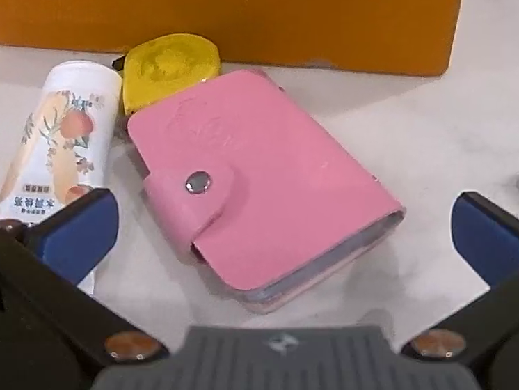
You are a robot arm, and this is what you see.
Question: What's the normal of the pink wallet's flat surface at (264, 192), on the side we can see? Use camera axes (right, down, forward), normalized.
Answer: x=-0.03, y=-0.59, z=-0.81

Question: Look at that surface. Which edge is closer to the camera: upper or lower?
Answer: lower

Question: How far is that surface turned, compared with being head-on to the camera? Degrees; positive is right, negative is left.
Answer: -2

